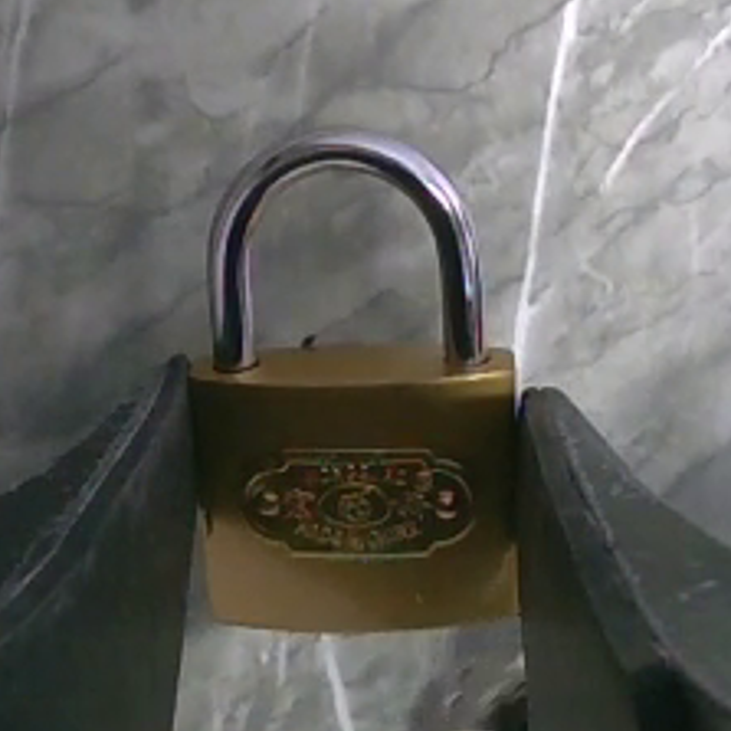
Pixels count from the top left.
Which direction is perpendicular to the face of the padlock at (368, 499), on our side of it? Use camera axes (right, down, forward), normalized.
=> [-0.04, 0.41, -0.91]
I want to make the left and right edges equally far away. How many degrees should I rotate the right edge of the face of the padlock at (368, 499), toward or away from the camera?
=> Turn it 2° away from the camera
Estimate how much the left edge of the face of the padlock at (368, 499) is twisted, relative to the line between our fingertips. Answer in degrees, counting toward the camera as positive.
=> 1
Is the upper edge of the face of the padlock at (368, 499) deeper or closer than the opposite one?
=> Closer
